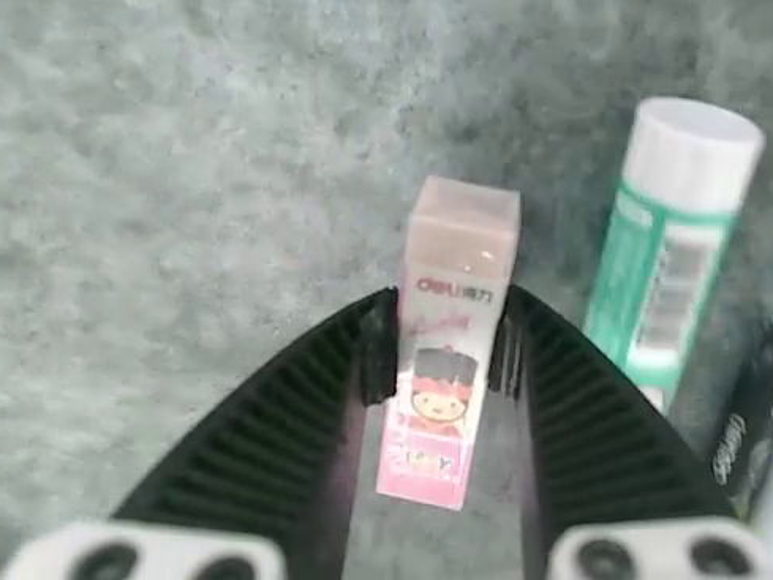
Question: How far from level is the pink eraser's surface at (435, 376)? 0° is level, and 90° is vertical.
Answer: 1°.

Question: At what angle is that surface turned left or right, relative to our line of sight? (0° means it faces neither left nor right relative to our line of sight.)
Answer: Left by 5°.

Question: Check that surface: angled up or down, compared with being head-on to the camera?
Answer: Down.

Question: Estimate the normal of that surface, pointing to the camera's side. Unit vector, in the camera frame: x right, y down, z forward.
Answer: x=-0.13, y=0.51, z=-0.85

